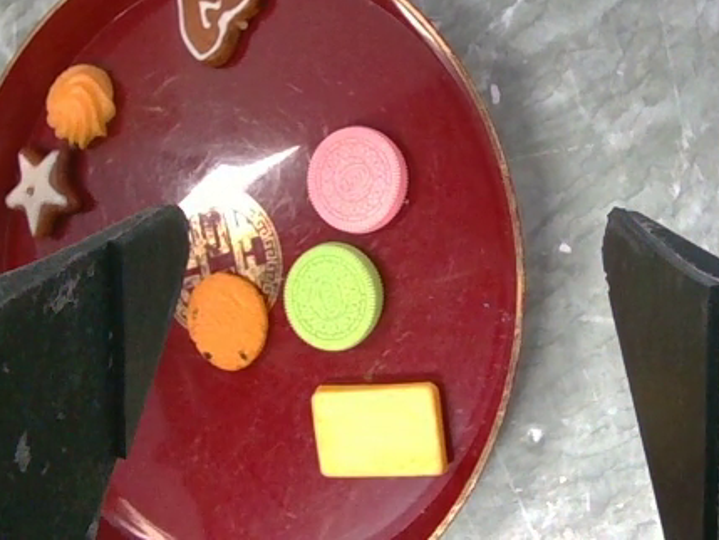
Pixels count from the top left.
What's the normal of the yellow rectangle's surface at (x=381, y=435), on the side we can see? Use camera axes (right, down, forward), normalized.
x=-0.44, y=0.09, z=-0.89
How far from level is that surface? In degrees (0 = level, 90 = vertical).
1 degree
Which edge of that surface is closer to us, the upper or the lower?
the upper edge
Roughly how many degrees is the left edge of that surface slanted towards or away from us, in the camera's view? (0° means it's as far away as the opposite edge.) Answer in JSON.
{"direction": "away", "degrees": 25}
